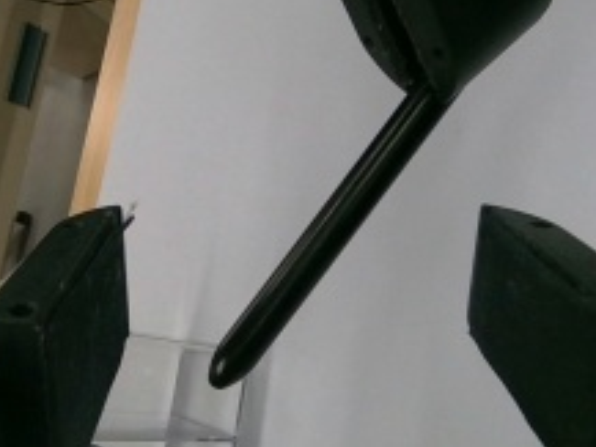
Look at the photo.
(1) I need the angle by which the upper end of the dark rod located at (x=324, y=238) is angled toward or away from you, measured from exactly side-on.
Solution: 2° away
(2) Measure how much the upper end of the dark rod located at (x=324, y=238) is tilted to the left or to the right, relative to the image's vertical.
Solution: 36° right
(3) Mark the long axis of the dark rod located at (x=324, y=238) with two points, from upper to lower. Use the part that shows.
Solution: (x=434, y=88) and (x=216, y=384)
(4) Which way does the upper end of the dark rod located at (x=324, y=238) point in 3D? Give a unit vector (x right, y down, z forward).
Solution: x=0.59, y=-0.81, z=0.03
